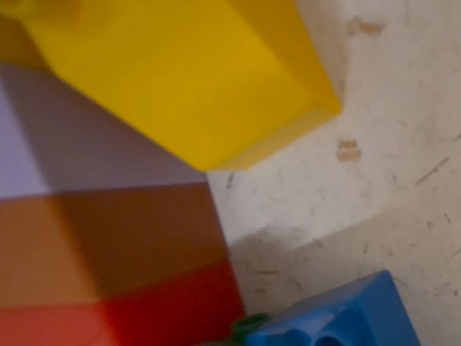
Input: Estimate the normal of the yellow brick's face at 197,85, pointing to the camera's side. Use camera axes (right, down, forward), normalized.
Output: x=-0.18, y=0.59, z=-0.79
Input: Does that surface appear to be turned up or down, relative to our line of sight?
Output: down
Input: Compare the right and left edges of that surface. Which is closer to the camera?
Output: right
